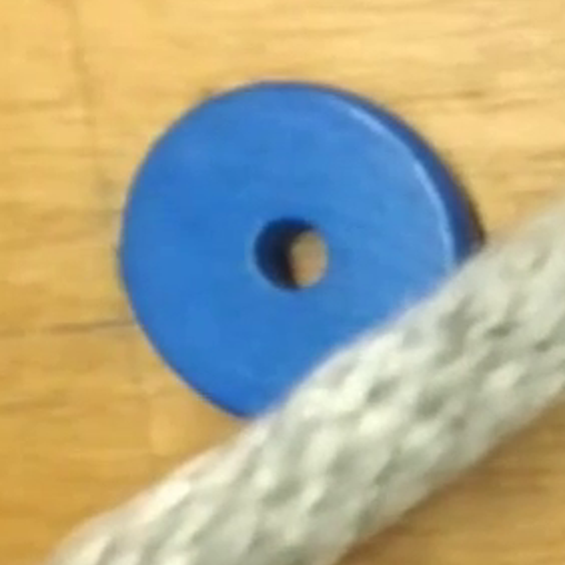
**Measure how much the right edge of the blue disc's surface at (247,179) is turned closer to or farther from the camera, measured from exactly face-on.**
20° closer to the camera

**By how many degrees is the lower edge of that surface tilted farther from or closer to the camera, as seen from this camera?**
7° closer to the camera

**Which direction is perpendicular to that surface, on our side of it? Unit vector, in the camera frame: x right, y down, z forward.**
[-0.33, -0.05, -0.94]

